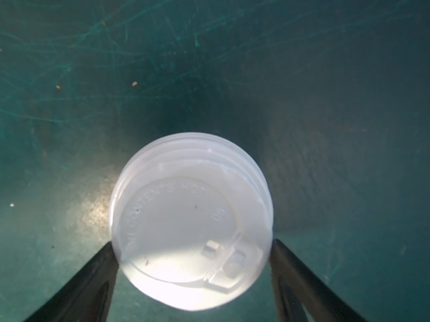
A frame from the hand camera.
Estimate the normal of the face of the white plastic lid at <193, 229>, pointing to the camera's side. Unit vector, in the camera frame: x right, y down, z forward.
(0.12, 0.17, -0.98)
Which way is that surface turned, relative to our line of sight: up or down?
Down.
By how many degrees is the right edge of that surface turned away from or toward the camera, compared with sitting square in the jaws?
Toward the camera by 1°.
